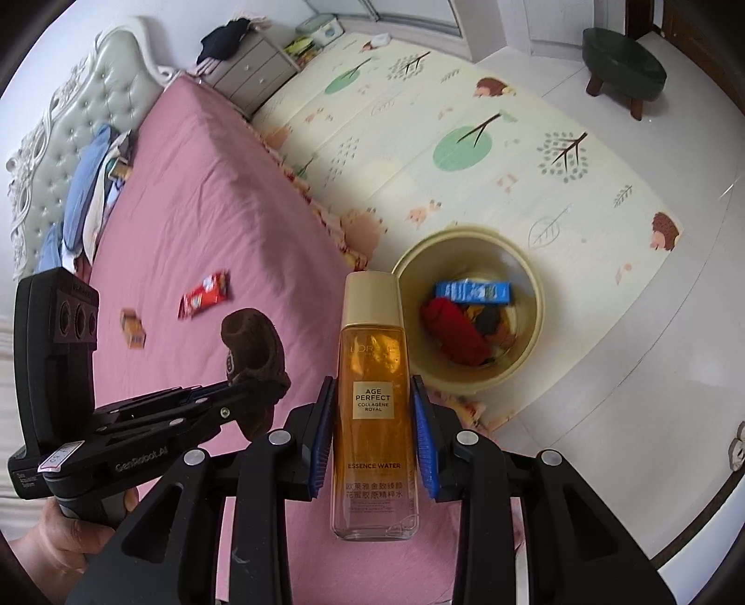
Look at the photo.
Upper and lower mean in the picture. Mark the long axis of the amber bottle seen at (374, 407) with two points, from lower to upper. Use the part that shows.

(375, 541) and (372, 271)

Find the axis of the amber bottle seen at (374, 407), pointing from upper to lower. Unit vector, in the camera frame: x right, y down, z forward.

x=0.01, y=0.80, z=-0.59

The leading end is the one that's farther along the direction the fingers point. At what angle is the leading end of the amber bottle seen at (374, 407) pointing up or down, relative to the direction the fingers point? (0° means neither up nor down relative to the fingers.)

41 deg up

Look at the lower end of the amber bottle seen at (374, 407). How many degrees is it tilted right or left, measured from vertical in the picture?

1 deg right

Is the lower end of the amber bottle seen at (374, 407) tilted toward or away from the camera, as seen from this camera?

toward

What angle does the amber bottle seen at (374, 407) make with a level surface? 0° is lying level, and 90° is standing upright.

25 deg

